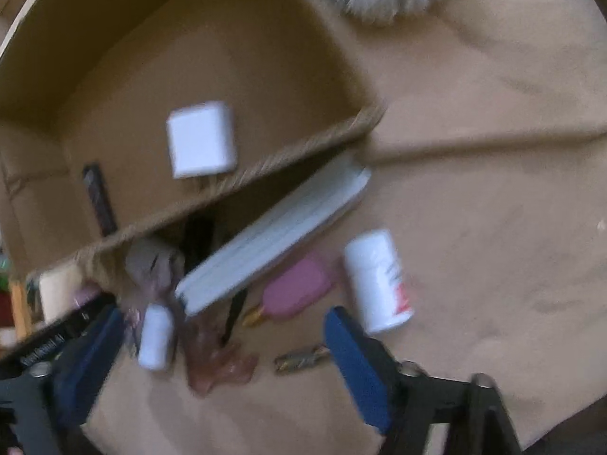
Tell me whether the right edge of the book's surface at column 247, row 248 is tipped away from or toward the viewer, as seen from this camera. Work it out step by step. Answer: Normal (right, down, forward): x=-0.21, y=0.04, z=-0.98
Result: Toward
